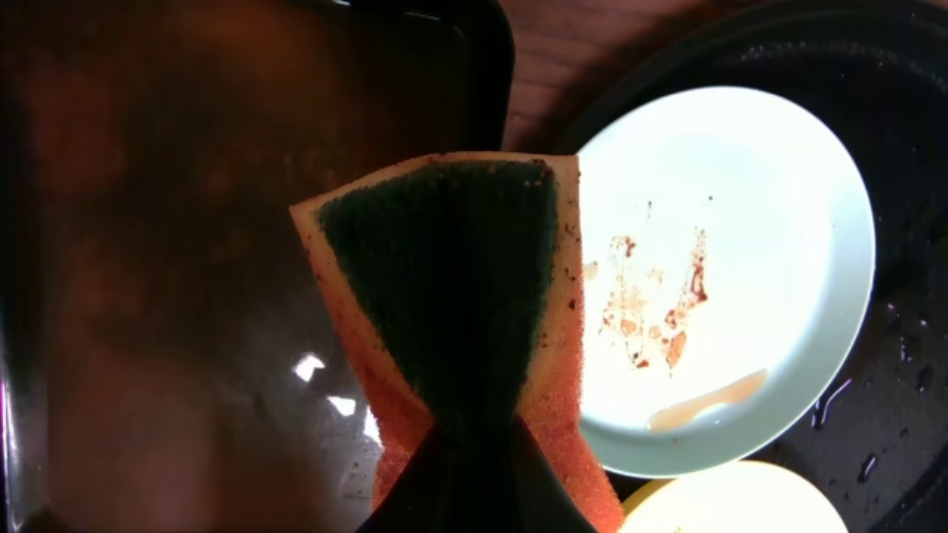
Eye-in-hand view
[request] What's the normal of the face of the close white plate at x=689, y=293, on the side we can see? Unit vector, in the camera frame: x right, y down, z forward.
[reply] x=0.16, y=0.24, z=-0.96
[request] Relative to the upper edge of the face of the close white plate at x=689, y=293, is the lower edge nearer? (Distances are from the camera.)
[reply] no
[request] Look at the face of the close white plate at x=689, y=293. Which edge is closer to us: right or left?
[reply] left
